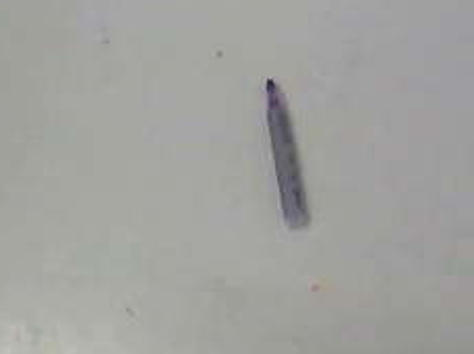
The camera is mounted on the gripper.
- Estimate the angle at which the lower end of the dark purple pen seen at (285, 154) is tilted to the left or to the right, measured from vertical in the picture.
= 10° to the right
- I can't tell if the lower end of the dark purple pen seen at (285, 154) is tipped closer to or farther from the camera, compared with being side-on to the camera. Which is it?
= closer to the camera
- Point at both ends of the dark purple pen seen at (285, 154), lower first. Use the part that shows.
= (298, 229) and (271, 78)
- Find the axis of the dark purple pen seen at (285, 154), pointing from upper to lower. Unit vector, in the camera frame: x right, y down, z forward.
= (0.14, 0.88, -0.45)
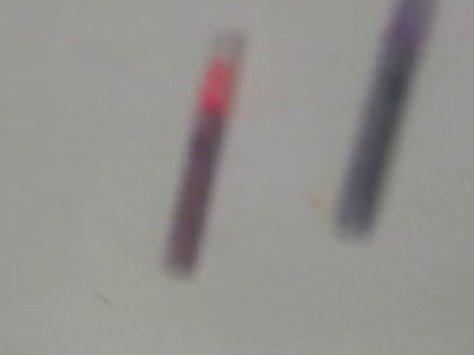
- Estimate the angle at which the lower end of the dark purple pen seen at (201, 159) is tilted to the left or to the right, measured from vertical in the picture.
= 12° to the left
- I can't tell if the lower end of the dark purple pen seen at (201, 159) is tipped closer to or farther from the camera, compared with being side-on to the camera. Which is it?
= closer to the camera
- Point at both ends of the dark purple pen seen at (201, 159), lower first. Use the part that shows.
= (176, 274) and (229, 32)
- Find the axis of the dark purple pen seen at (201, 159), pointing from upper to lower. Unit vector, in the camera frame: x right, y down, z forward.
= (-0.16, 0.93, -0.34)
